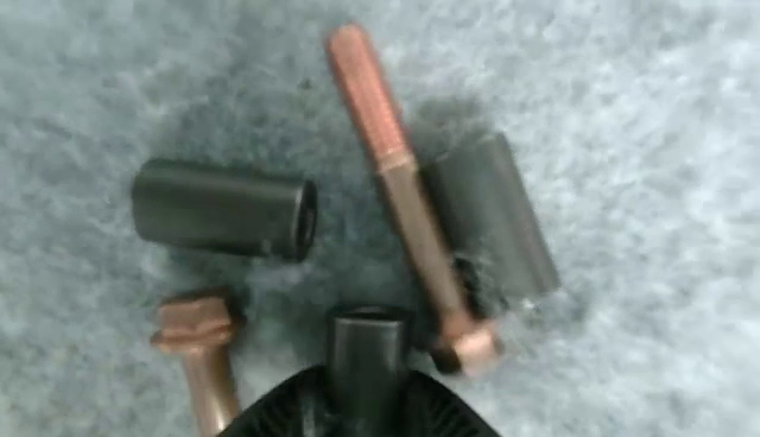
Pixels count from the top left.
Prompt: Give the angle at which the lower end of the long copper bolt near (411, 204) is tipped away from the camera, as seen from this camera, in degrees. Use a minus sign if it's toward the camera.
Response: -6

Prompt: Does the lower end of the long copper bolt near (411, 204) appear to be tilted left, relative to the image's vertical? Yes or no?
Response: No.

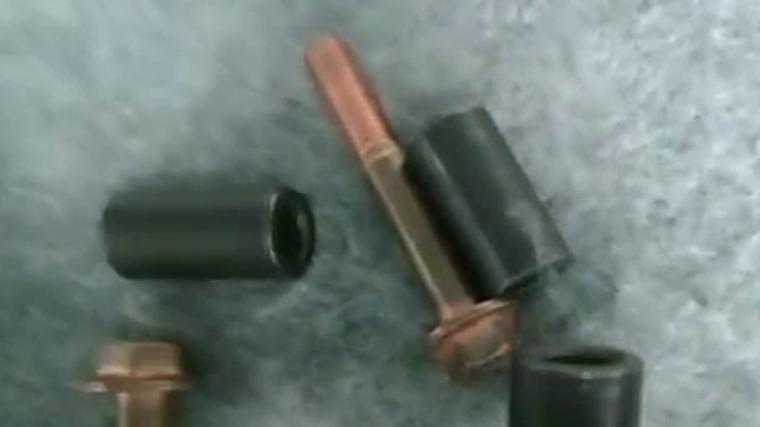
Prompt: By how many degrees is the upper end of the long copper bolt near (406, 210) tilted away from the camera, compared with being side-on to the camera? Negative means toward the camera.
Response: 27

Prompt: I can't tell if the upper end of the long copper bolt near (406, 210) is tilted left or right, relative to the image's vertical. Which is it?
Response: Left.

